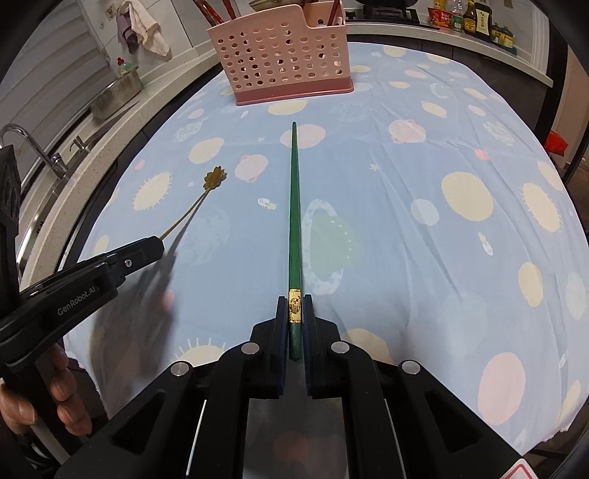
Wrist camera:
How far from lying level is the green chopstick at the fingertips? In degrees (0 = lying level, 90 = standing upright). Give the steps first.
Ends: upper (294, 122); lower (294, 360)
Axis, lower to upper (right, down, forward): (0.00, -0.82, 0.58)
Up: (-0.21, -0.50, -0.84)
Result: 4°
